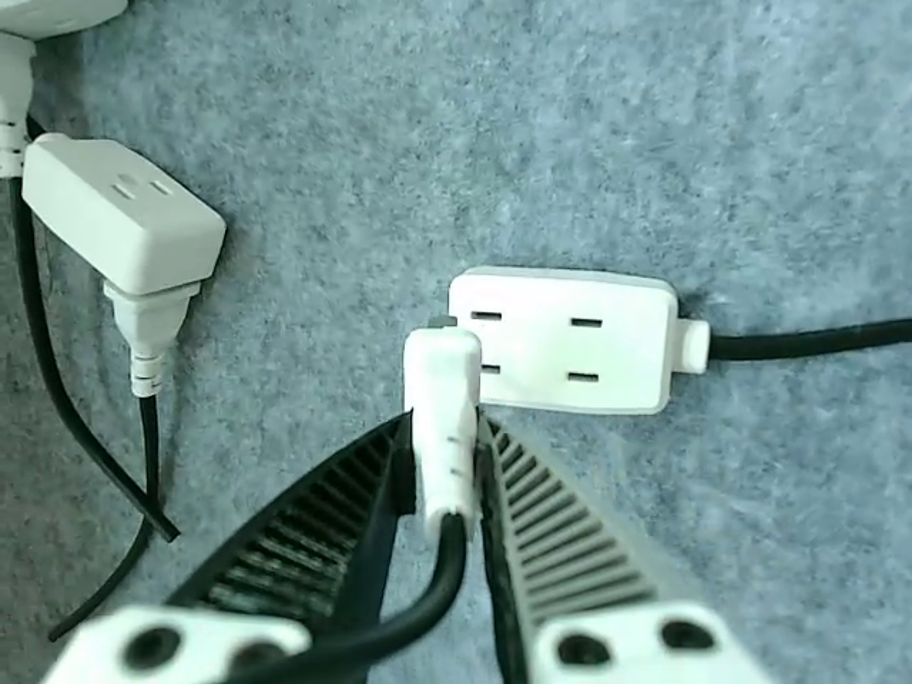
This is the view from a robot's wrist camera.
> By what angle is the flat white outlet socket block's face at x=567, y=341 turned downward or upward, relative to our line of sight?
down by 12°
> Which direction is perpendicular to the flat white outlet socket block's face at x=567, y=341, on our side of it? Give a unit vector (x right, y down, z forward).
(-0.29, 0.21, -0.94)
